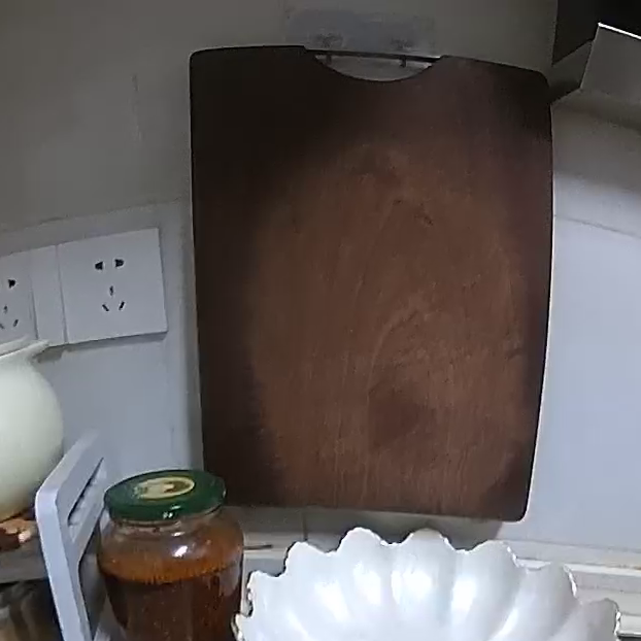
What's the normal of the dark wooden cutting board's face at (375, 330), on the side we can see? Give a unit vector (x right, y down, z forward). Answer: (0.00, 0.05, -1.00)
